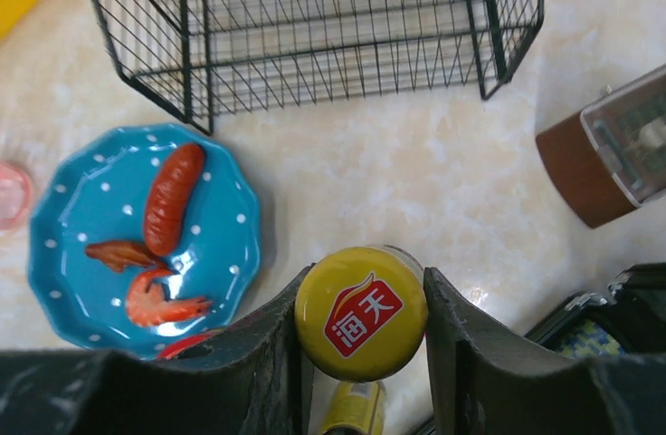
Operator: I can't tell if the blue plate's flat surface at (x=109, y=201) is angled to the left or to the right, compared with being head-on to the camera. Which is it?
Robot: Left
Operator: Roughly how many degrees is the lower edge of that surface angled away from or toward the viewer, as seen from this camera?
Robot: Toward by 11°
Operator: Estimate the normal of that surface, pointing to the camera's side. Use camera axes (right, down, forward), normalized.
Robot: x=-0.15, y=-0.12, z=-0.98
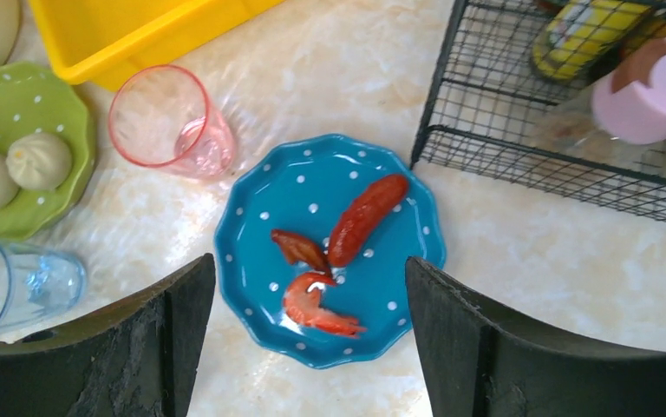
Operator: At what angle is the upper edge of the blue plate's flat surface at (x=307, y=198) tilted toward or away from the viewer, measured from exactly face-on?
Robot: Away by 11°
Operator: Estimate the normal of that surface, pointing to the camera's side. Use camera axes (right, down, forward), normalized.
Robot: x=-0.10, y=-0.16, z=-0.98
